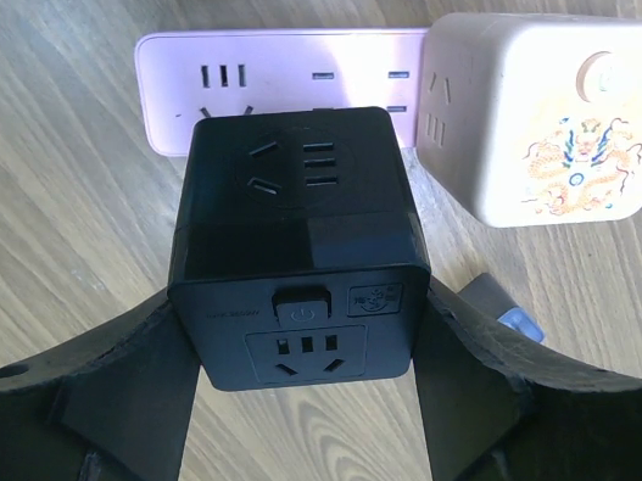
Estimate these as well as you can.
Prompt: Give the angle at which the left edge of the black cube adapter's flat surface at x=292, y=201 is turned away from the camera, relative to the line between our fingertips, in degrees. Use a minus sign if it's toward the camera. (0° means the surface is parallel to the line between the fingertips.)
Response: 0

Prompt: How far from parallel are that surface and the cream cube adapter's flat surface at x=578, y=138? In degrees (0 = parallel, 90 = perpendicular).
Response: 63°

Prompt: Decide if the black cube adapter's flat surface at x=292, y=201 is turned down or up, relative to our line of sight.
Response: Up

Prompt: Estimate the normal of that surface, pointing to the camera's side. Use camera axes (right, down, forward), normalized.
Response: [-0.03, -0.59, -0.80]

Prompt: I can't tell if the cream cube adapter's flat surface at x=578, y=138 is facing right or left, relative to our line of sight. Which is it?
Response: Right

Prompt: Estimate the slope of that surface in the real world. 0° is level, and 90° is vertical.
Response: 1°

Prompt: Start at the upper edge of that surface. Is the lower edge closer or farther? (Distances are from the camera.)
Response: Farther

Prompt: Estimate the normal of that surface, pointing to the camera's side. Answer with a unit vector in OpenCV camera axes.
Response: [0.13, 0.44, -0.89]

